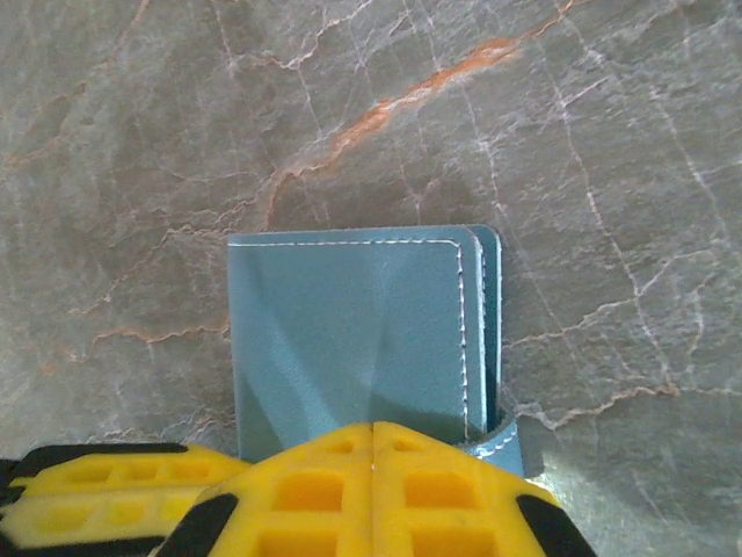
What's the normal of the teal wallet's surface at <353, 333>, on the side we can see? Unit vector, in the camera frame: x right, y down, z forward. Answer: [-0.53, 0.10, -0.84]
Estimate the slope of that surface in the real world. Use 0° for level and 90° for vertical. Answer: 3°
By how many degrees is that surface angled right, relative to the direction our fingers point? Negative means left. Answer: -33
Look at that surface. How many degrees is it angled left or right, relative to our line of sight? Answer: left by 35°
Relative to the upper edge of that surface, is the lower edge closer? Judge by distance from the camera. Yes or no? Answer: no
